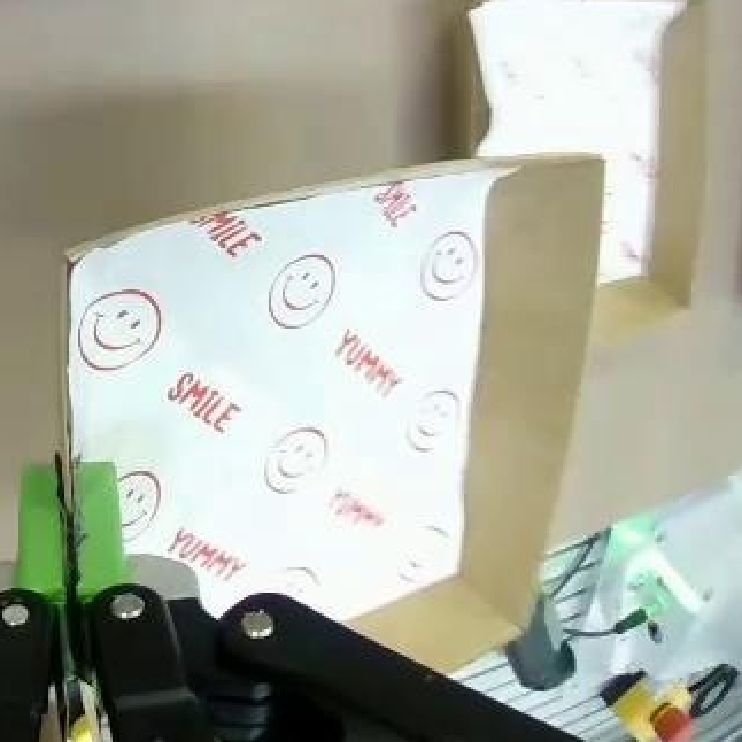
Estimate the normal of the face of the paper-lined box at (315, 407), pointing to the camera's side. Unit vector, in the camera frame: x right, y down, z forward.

[0.62, 0.40, -0.68]

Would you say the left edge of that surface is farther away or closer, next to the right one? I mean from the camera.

Closer.

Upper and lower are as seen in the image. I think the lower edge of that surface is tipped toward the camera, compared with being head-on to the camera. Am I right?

No.

